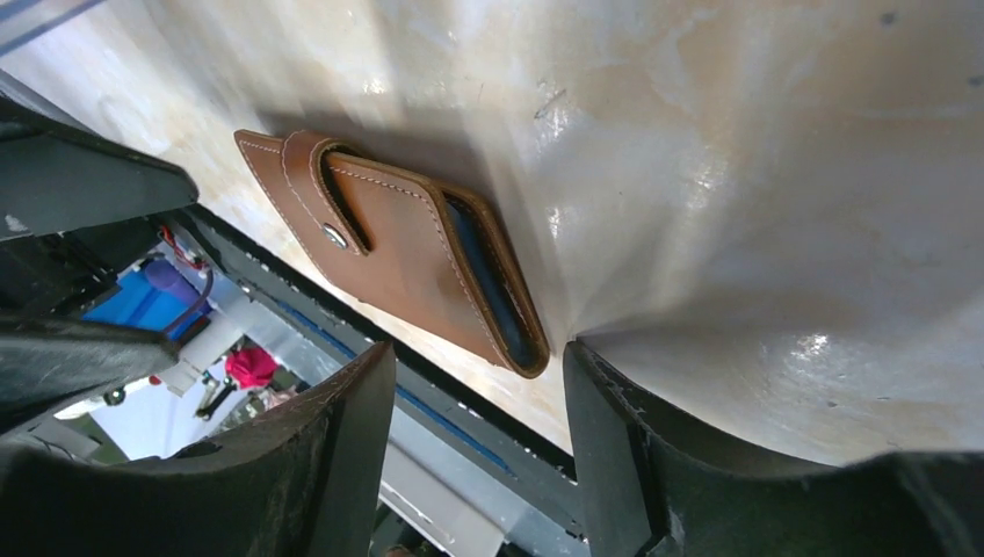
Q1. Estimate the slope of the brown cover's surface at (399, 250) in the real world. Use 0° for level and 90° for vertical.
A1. 2 degrees

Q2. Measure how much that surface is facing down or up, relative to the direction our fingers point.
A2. down by 6 degrees

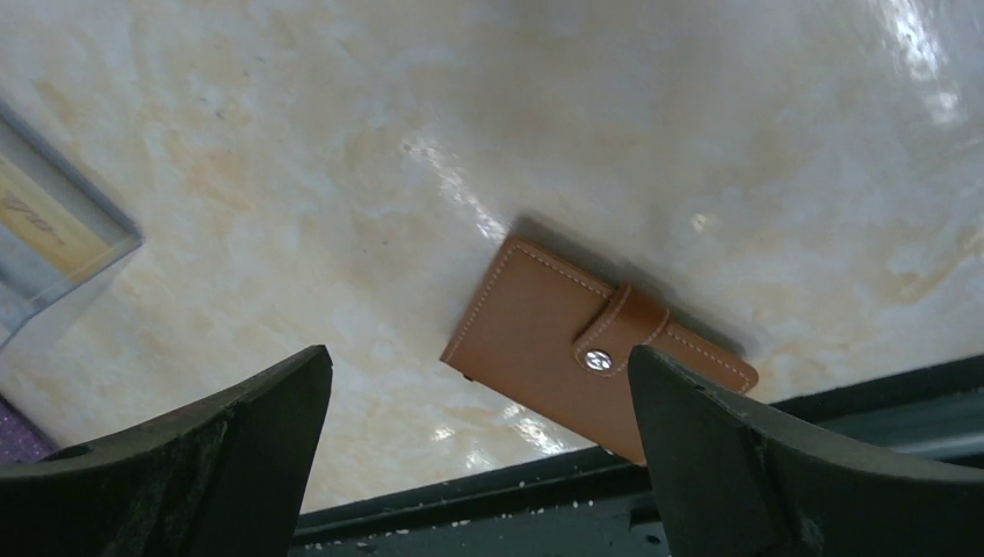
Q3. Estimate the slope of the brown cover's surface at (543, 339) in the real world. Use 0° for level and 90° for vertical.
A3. 4 degrees

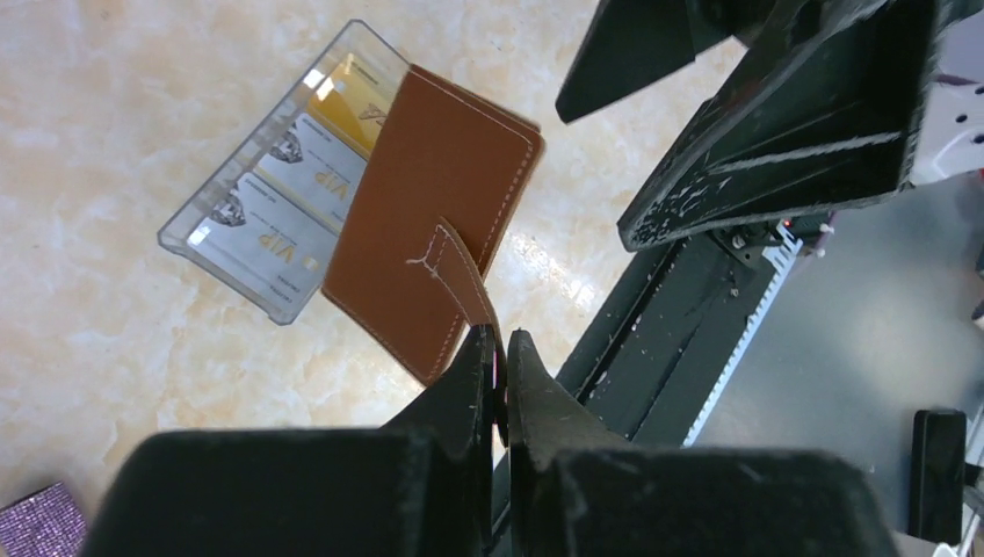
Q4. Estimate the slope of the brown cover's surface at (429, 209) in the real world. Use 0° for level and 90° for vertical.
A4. 52 degrees

